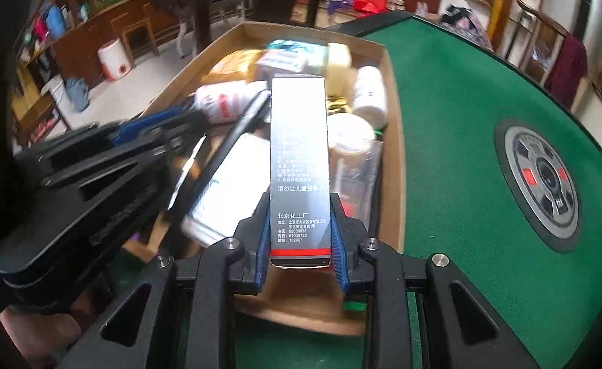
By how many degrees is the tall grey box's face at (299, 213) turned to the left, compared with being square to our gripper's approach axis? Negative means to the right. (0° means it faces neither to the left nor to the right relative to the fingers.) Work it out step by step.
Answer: Normal (right, down, forward): x=0.06, y=-0.15, z=-0.99
Fingers: x=-0.02, y=-0.44, z=0.90
Result: -3
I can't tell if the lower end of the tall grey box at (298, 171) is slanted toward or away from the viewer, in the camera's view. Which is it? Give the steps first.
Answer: Ends: lower (300, 269); upper (296, 73)
Axis, upper to lower (right, down, forward): x=0.02, y=1.00, z=-0.09
Result: Toward
